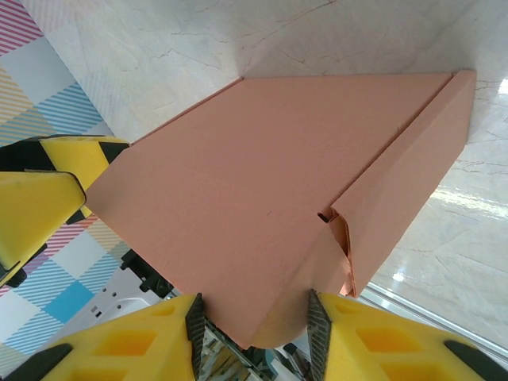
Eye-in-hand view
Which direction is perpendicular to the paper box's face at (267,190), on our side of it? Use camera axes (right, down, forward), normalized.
x=-0.32, y=-0.73, z=-0.61

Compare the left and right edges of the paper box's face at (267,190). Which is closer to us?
right

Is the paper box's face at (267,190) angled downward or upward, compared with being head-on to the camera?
up

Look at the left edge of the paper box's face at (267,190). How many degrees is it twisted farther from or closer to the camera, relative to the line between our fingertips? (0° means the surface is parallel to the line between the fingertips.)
farther by 18°

